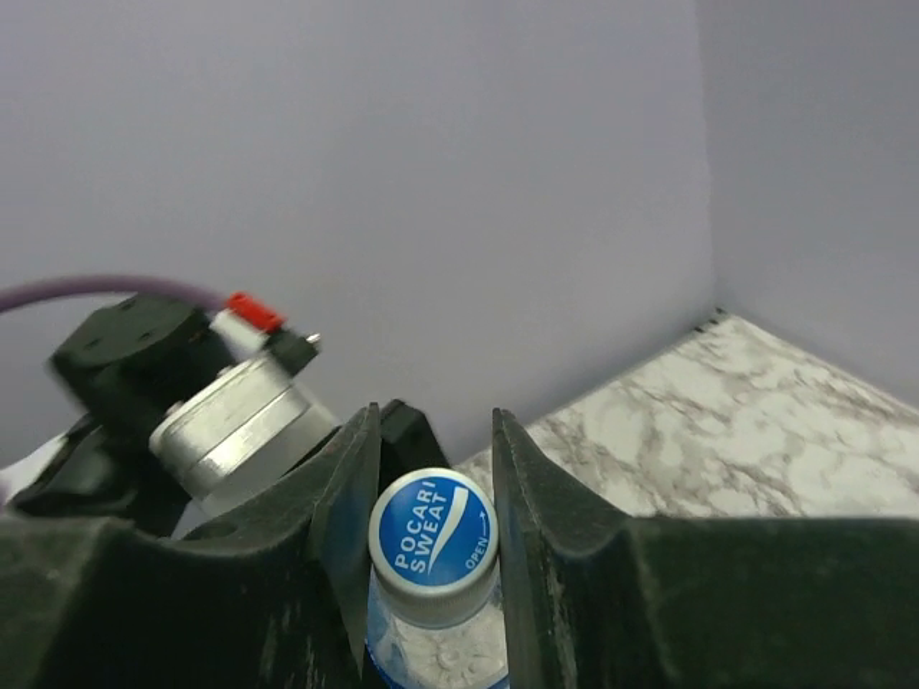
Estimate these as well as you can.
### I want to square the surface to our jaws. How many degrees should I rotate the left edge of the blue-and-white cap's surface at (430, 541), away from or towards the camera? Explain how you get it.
Normal (right, down, forward): x=-0.10, y=-0.50, z=-0.86
Line between the fingertips: x=1.00, y=-0.02, z=-0.02
Result: Turn it 4 deg towards the camera.

